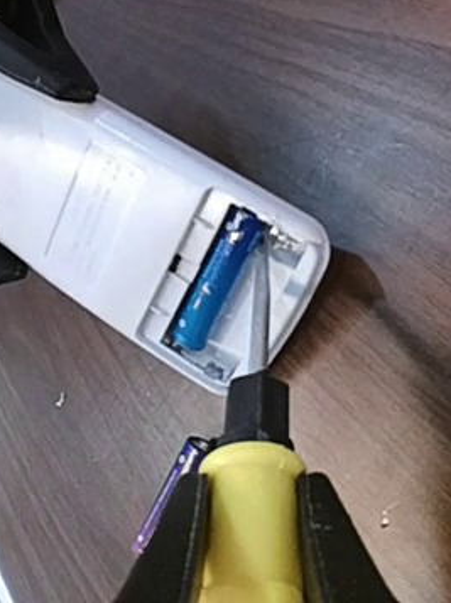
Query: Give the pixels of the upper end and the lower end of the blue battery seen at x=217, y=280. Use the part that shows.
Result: x=253, y=213 and x=181, y=347
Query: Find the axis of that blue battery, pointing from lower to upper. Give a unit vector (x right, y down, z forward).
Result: x=0.44, y=-0.81, z=-0.38
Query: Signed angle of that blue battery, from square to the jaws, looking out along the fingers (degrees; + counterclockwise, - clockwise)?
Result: -28
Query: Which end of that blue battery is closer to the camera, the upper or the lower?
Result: Upper
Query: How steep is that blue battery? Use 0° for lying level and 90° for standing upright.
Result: 10°
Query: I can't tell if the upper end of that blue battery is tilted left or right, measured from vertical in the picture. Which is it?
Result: Right
